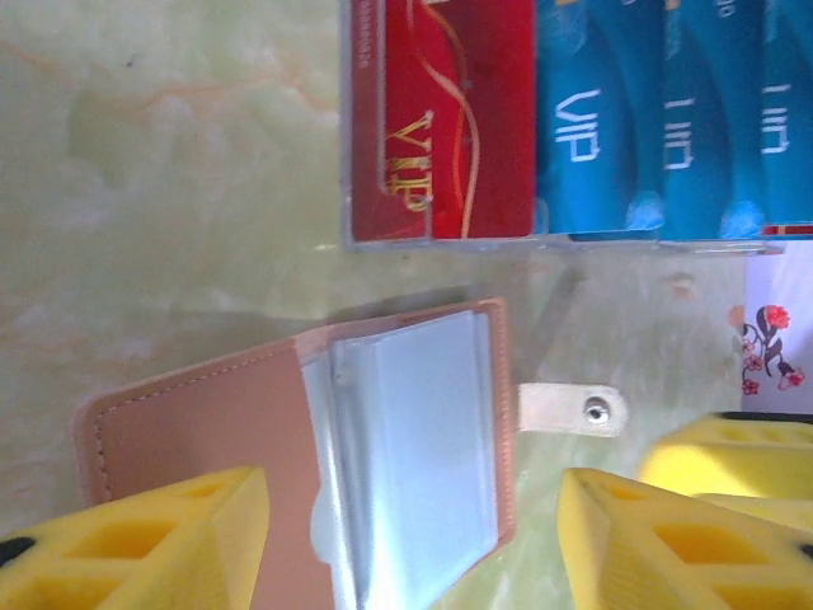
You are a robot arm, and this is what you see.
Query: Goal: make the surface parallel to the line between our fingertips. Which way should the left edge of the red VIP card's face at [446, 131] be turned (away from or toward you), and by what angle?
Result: turn it 13 deg toward me
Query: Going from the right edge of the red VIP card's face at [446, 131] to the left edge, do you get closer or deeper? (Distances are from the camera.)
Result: deeper
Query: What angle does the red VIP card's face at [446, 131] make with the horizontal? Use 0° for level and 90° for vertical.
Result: 60 deg
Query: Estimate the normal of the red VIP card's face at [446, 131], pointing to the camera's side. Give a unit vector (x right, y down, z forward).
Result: x=-0.25, y=0.05, z=-0.97
